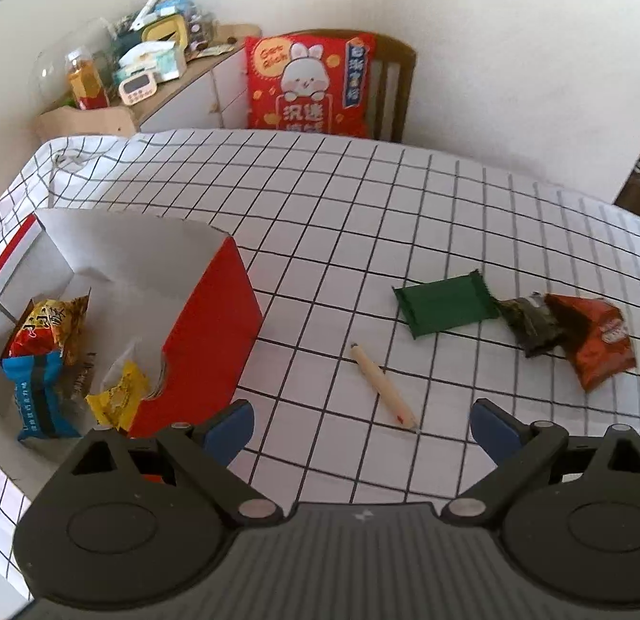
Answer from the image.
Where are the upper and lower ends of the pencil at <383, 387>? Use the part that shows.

<351, 343> and <416, 431>

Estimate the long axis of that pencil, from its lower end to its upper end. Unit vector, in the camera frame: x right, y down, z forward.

x=-0.49, y=-0.69, z=0.53

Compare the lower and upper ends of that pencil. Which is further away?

upper

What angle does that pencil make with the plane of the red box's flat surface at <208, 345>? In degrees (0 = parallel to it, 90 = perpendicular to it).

47°

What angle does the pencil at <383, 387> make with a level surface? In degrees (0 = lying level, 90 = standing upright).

3°

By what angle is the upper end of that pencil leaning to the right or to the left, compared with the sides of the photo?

36° left

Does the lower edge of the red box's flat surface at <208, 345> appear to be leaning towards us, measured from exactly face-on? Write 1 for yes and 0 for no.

0

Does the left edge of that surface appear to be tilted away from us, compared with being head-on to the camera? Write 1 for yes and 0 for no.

0

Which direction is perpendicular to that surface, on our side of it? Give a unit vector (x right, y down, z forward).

x=0.95, y=0.21, z=-0.24

